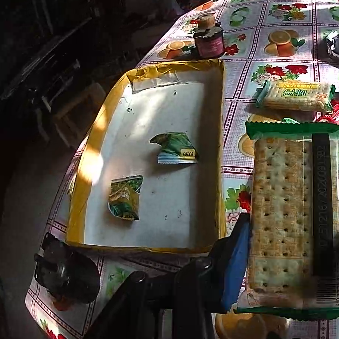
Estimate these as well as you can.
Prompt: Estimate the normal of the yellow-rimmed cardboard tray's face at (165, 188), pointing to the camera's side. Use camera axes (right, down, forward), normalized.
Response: (-0.37, -0.54, -0.75)

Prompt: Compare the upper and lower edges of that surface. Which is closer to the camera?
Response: lower

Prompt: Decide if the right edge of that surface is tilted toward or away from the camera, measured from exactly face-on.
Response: toward

